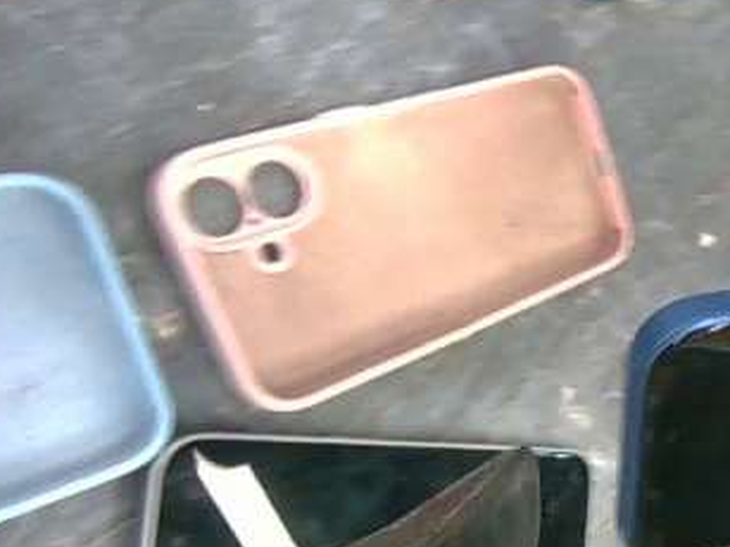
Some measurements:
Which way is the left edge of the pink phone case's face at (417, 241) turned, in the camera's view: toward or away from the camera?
Toward the camera.
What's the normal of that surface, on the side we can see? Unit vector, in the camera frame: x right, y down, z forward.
[0.44, -0.09, -0.90]
